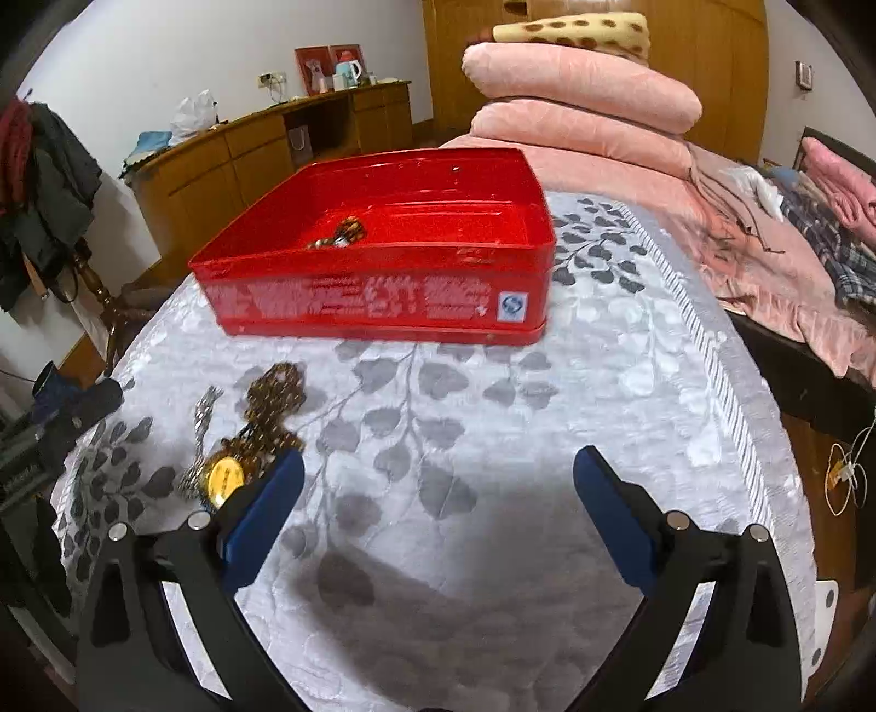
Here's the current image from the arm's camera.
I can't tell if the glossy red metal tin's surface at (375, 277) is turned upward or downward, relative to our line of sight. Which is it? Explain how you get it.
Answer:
Normal (right, down, forward): x=-0.13, y=0.73, z=-0.68
Result: downward
